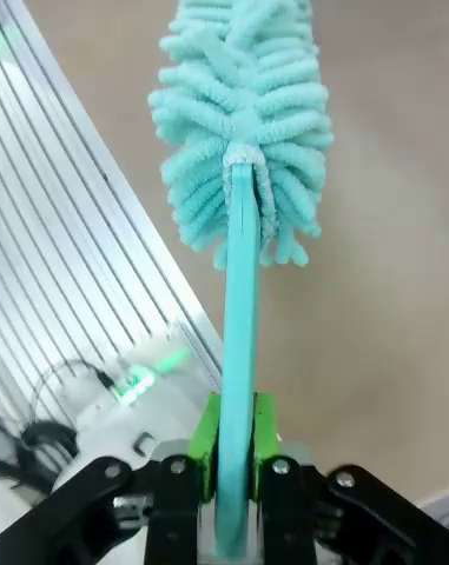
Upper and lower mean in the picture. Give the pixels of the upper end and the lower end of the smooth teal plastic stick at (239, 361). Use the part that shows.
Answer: (245, 164) and (228, 558)
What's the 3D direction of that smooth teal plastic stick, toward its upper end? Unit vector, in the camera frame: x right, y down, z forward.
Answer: x=0.04, y=-0.98, z=0.17
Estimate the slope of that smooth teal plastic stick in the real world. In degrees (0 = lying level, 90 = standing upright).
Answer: 19 degrees
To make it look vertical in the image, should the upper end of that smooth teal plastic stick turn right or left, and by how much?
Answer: turn it left by 3 degrees
